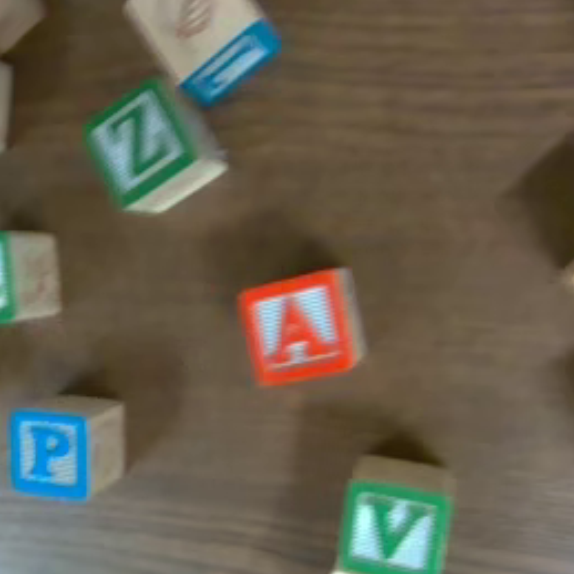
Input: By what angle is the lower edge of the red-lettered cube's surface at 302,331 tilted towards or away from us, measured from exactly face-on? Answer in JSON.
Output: {"direction": "away", "degrees": 6}
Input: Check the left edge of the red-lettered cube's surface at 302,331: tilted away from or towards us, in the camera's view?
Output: away
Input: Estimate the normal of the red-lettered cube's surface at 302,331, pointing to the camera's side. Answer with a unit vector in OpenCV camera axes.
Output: (-0.21, 0.04, -0.98)
